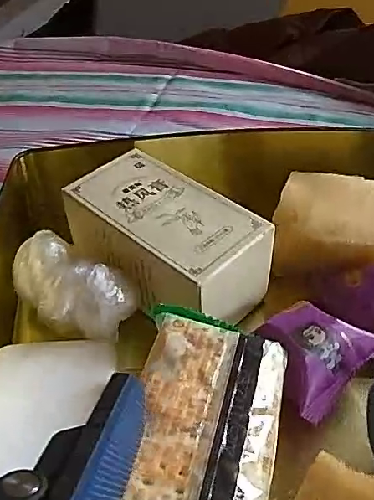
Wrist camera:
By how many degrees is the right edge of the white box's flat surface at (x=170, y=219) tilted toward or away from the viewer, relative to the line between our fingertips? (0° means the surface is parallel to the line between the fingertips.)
Away from the viewer by 3 deg
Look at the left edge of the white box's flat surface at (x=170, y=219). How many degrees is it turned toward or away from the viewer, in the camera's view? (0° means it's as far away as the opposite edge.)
Away from the viewer by 3 deg
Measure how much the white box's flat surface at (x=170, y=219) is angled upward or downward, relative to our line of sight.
Upward by 51 deg
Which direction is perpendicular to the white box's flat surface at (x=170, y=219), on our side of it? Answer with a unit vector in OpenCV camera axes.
x=-0.01, y=-0.73, z=-0.68
